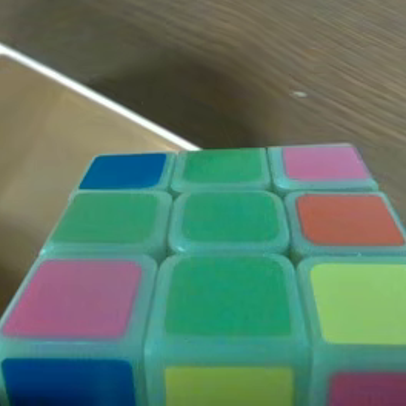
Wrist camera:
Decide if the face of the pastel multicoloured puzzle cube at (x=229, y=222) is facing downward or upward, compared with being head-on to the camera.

upward

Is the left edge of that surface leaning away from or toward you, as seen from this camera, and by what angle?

4 degrees away from me

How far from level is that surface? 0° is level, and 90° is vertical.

54 degrees

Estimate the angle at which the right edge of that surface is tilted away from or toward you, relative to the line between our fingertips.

4 degrees toward me

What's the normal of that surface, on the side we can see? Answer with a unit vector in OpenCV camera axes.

[-0.07, -0.83, -0.55]

